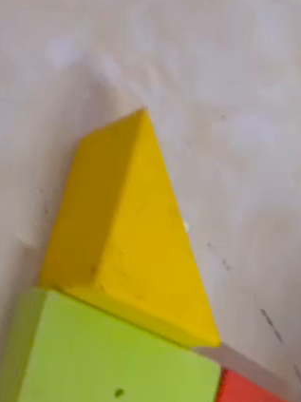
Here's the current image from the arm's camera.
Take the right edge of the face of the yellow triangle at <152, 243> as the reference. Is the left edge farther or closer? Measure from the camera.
closer

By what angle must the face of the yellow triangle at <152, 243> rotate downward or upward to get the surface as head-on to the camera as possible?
turn it downward by 9 deg

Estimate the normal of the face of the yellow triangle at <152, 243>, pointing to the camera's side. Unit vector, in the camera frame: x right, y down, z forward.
x=0.62, y=-0.17, z=-0.77

